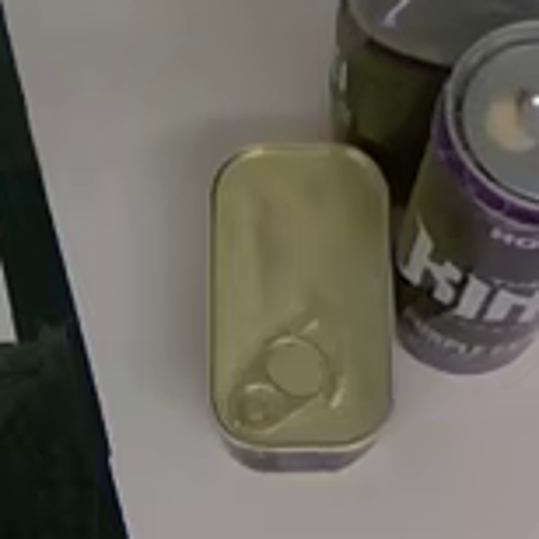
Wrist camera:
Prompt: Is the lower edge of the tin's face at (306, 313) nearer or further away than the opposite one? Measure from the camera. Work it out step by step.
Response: Normal (right, down, forward): x=-0.02, y=-0.29, z=-0.96
Result: nearer

